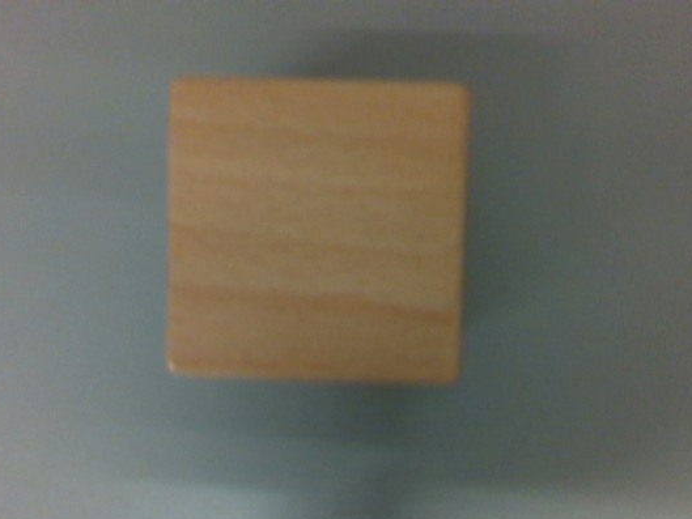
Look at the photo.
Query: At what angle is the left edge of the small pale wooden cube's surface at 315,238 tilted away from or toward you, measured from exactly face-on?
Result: away by 2°
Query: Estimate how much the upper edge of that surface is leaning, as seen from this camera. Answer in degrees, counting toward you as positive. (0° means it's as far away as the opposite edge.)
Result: -2
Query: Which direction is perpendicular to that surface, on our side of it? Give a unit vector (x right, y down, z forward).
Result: x=0.00, y=-0.01, z=-1.00
